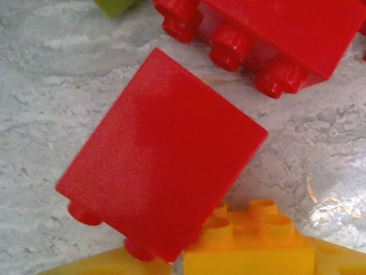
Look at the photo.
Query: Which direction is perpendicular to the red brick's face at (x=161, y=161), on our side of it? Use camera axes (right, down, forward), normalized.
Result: [-0.06, 0.05, -1.00]
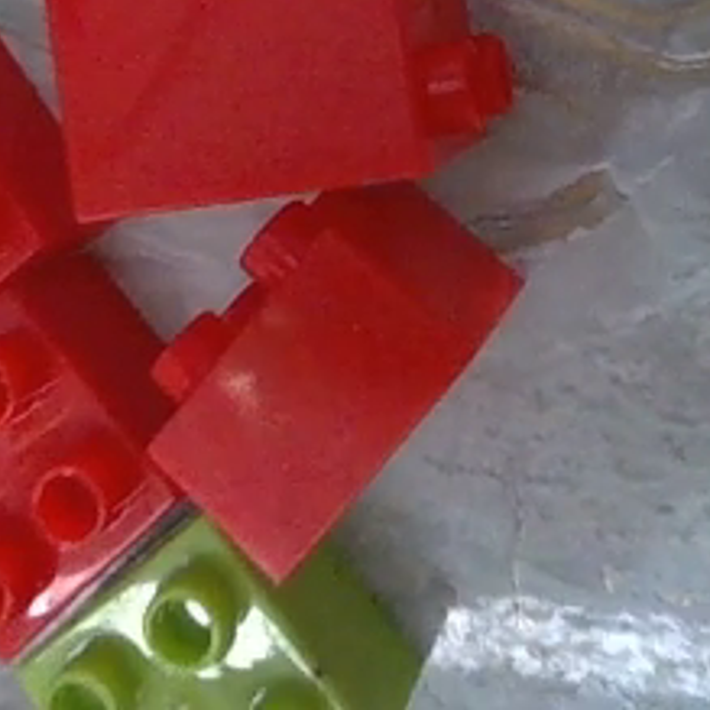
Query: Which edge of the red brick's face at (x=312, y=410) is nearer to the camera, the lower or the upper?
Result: Upper.
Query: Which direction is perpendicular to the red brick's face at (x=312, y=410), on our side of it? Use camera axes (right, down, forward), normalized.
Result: [-0.24, 0.30, -0.92]
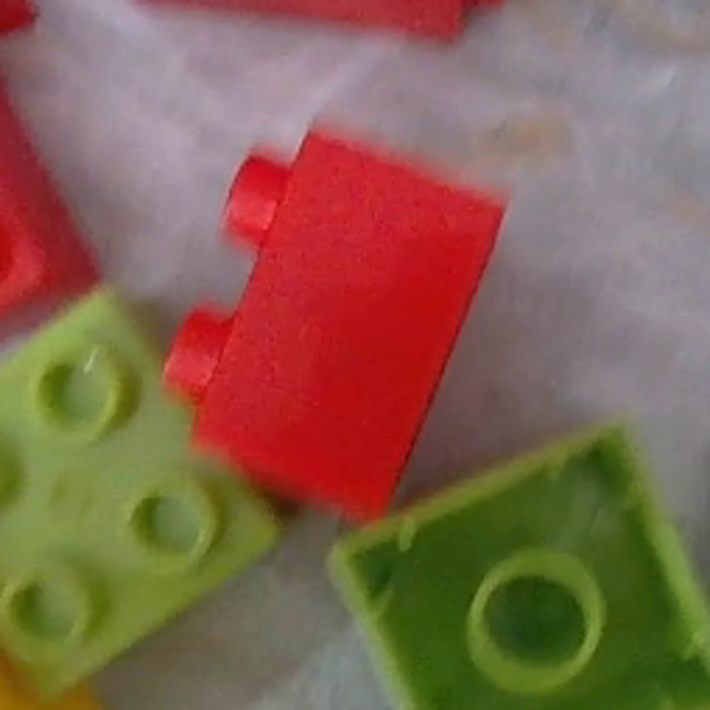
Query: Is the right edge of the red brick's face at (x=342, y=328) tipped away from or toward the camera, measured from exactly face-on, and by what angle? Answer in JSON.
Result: {"direction": "toward", "degrees": 7}
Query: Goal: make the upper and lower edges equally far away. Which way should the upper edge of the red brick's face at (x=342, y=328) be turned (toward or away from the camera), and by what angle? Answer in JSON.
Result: {"turn": "toward", "degrees": 2}
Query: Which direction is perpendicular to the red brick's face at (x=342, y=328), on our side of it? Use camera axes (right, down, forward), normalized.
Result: [-0.11, -0.02, -0.99]
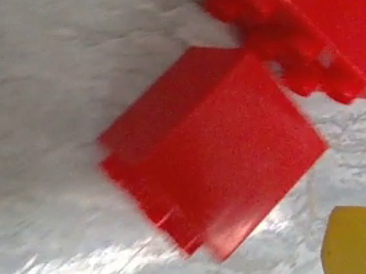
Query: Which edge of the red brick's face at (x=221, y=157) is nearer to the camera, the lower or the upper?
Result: Upper.
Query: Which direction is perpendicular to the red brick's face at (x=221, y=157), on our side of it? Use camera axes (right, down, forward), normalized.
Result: [0.41, 0.18, -0.89]
